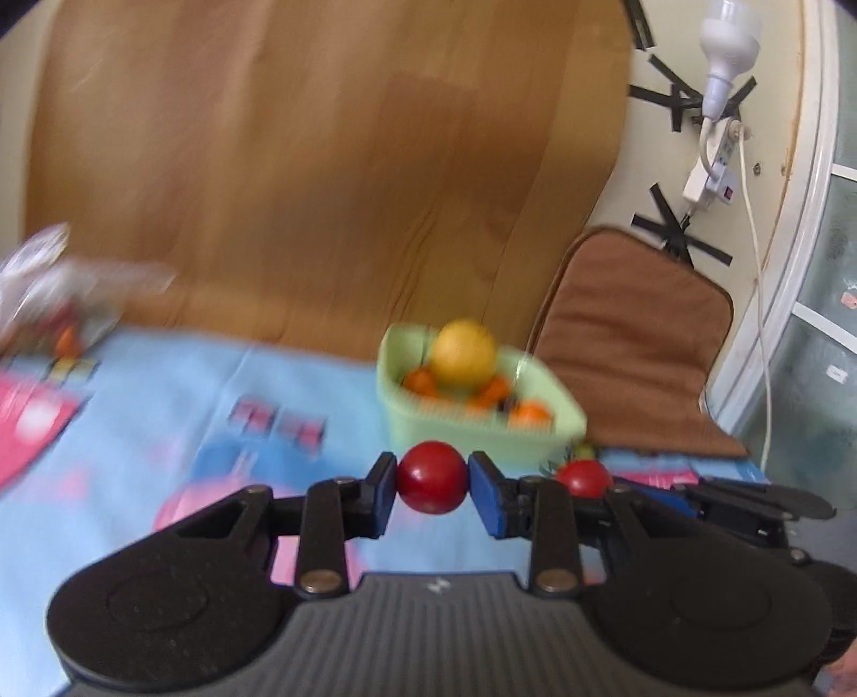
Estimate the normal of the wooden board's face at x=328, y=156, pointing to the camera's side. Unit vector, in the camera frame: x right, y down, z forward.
(0.10, 0.47, -0.88)
